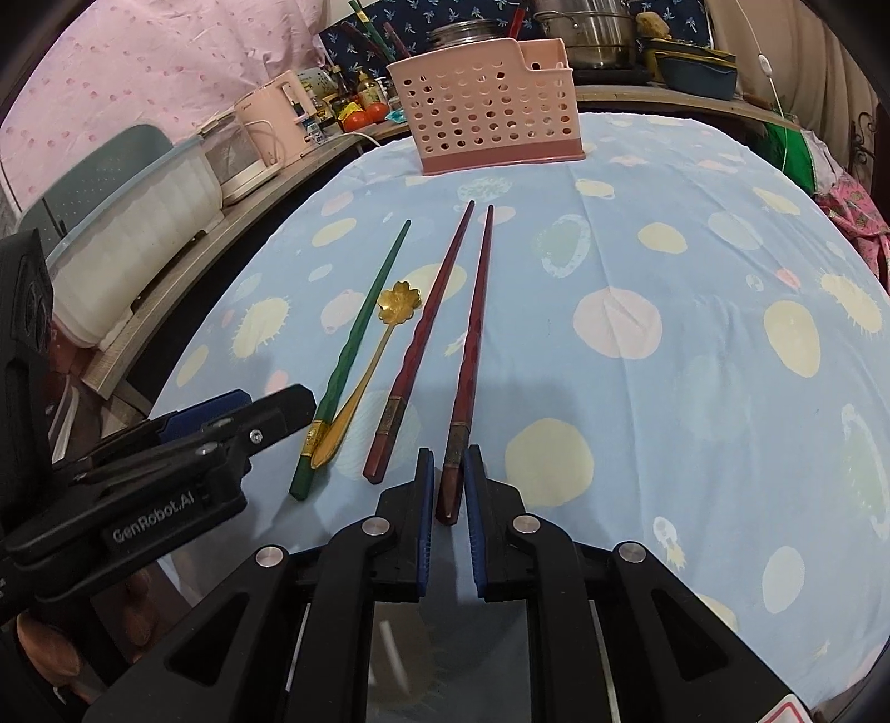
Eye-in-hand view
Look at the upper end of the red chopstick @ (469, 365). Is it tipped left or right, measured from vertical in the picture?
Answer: right
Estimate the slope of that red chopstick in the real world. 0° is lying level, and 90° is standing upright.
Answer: 1°
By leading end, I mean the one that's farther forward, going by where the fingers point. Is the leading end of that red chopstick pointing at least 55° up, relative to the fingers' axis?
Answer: nope
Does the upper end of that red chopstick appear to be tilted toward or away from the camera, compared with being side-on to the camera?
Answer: away
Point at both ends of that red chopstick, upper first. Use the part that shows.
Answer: (491, 205) and (444, 524)
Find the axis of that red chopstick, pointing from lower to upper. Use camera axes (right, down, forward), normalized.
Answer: [0.16, -0.76, 0.63]
